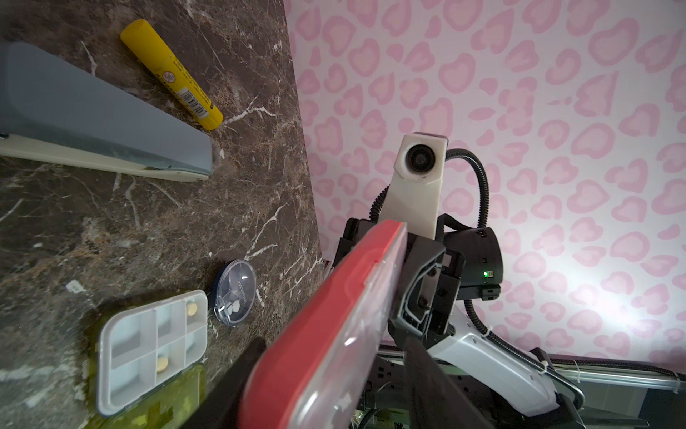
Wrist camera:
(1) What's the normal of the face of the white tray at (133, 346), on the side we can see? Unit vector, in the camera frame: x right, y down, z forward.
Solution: x=0.97, y=-0.02, z=-0.26
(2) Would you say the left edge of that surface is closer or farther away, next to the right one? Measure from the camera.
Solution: closer
